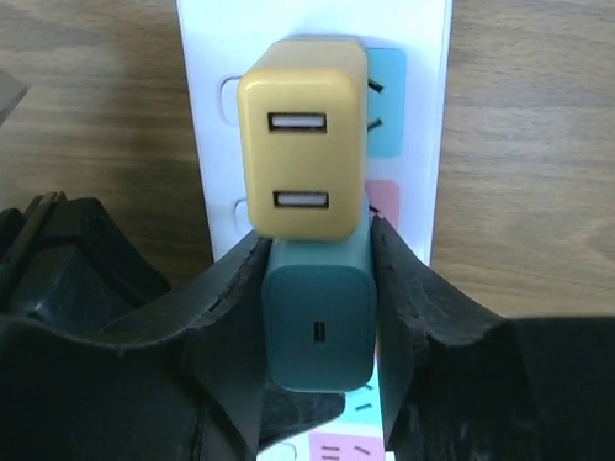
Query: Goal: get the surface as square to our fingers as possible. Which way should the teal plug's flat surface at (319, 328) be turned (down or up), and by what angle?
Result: Turn it down by 27 deg
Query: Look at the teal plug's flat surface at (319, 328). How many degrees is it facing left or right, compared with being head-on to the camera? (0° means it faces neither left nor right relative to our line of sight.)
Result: Left by 7 deg
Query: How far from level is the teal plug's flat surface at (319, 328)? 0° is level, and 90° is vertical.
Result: 4 deg
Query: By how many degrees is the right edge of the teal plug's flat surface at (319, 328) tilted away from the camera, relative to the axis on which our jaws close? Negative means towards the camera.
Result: -3
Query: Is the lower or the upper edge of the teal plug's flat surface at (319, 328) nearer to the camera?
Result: Upper
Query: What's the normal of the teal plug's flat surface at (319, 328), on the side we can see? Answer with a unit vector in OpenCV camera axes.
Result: (-0.11, 0.50, -0.86)
